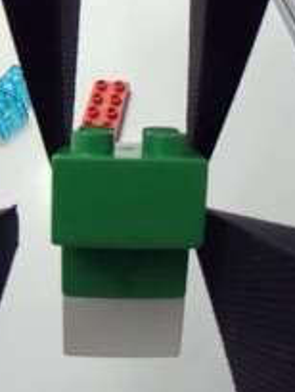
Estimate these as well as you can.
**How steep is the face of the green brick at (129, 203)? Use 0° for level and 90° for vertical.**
46 deg

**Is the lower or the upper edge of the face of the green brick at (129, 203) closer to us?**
the upper edge

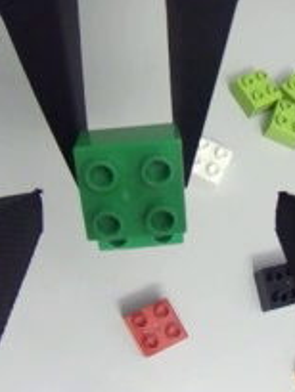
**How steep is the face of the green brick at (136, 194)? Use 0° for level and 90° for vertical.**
39 deg

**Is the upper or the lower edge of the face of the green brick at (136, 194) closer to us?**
the upper edge

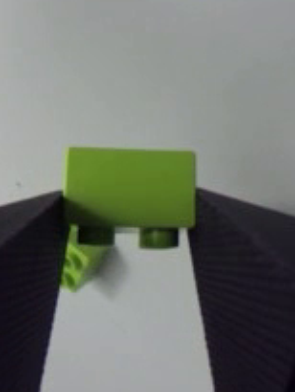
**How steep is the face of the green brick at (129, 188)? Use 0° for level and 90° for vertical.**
45 deg

